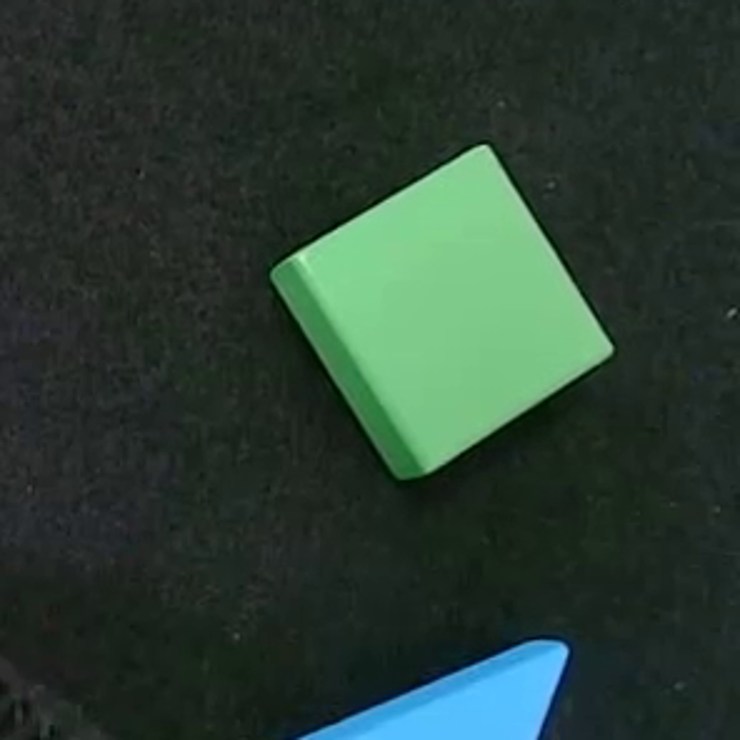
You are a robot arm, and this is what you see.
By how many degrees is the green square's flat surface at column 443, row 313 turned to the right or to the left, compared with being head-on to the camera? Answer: To the right by 33 deg
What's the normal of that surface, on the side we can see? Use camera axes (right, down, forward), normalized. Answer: (0.49, -0.19, -0.85)
